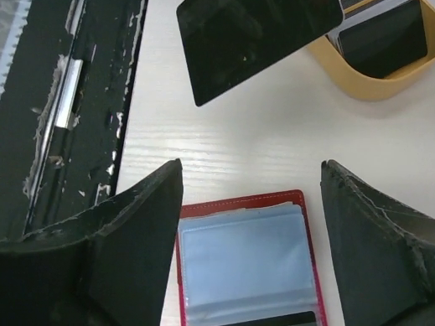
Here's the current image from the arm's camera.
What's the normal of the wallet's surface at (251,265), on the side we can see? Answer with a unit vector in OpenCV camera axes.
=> x=-0.10, y=-0.27, z=-0.96
